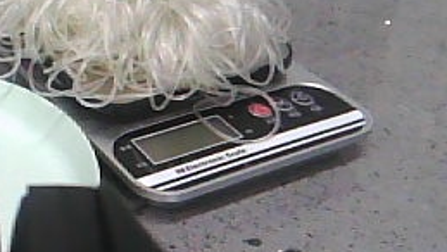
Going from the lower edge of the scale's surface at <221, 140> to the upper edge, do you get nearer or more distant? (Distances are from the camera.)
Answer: more distant
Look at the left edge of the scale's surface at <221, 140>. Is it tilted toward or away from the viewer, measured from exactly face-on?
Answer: toward the viewer
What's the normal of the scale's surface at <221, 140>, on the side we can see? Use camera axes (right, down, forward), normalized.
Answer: x=0.15, y=-0.81, z=-0.57
